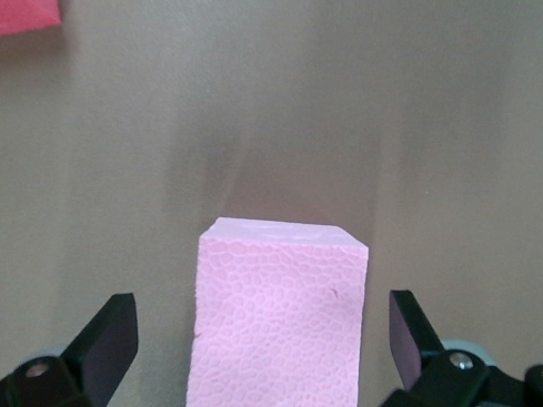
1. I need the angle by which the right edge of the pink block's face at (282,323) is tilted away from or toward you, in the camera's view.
3 degrees away from me
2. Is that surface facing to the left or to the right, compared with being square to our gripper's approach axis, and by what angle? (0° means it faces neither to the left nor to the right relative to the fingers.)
4 degrees to the right
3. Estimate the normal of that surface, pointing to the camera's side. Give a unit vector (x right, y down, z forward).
(0.02, 0.06, -1.00)
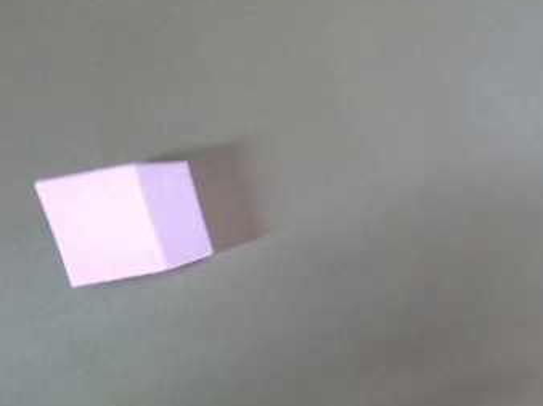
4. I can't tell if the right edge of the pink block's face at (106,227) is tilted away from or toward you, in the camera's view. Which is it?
Toward me
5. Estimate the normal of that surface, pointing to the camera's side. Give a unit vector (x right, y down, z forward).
(-0.33, 0.12, -0.94)
